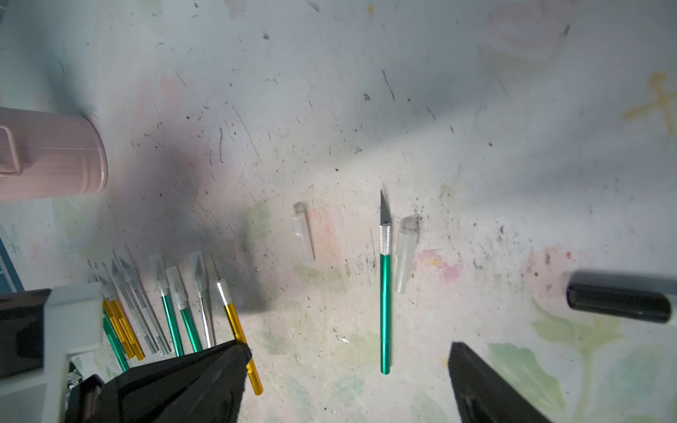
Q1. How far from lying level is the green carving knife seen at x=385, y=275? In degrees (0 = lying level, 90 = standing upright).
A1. 1 deg

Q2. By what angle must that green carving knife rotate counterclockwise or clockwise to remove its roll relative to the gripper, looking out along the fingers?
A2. turn it clockwise by 3 deg

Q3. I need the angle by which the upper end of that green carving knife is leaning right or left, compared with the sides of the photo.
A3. 0 deg

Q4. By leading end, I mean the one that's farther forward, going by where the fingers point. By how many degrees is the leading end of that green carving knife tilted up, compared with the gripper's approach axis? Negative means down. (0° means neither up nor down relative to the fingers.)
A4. 75

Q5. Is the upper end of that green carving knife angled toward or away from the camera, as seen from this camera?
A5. toward

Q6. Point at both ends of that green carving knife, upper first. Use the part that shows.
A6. x=385, y=190 and x=385, y=374

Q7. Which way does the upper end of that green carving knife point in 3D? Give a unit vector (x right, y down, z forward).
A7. (-0.04, -0.98, -0.17)

